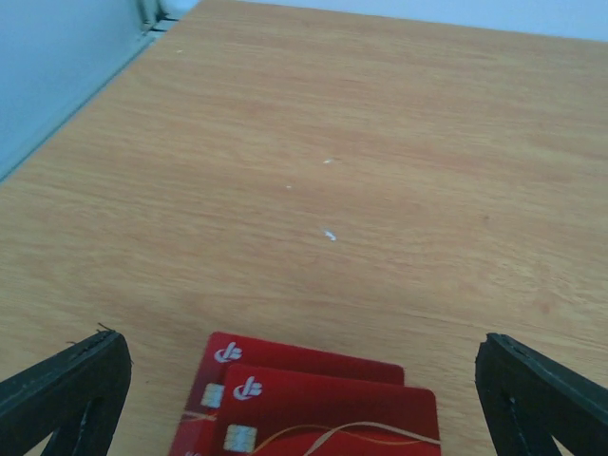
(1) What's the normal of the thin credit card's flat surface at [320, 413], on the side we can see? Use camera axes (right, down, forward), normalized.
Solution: x=0.02, y=-0.64, z=-0.77
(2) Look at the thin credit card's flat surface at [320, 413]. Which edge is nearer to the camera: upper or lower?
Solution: lower
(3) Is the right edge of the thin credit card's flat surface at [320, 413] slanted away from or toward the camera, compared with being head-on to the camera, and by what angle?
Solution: 4 deg away
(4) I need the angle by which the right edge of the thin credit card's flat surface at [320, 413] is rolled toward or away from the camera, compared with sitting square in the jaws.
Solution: 1 deg away
